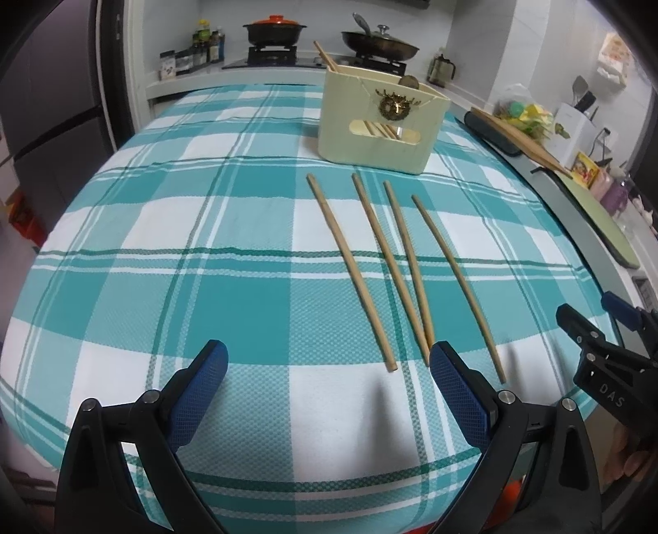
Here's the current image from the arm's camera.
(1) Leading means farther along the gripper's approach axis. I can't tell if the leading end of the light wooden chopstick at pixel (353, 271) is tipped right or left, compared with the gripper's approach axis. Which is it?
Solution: left
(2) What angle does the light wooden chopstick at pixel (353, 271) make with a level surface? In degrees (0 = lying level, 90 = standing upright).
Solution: 1 degree
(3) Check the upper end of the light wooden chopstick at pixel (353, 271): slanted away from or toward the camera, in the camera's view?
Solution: away from the camera
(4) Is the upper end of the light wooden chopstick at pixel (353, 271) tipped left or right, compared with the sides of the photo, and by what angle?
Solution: left by 24 degrees
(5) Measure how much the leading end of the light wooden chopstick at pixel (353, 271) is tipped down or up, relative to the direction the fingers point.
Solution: up by 38 degrees
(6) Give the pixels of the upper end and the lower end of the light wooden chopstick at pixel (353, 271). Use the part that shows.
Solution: (309, 173) and (395, 370)
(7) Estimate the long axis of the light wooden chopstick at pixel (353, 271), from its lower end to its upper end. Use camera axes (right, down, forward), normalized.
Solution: [-0.28, -0.76, 0.58]
